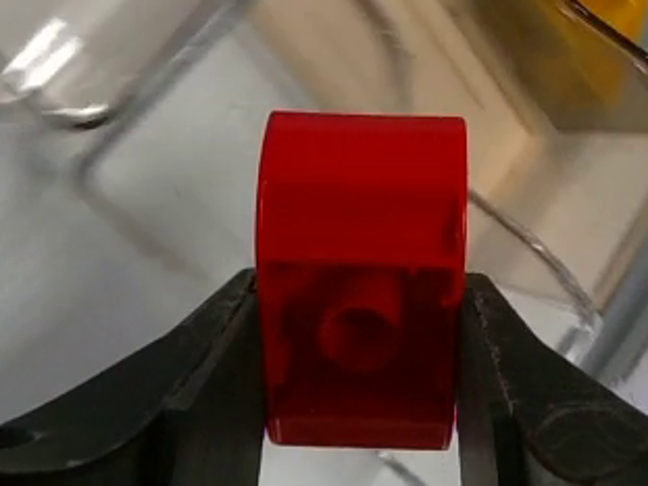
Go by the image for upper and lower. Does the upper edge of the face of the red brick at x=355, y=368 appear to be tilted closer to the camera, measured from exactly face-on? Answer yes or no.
Yes.
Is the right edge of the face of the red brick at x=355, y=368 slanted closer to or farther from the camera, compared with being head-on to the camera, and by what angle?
Closer by 1 deg.
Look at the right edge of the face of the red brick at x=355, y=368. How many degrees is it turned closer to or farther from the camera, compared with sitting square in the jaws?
Farther by 2 deg.
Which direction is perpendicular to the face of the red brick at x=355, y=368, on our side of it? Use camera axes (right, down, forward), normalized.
(-0.05, 0.37, -0.93)
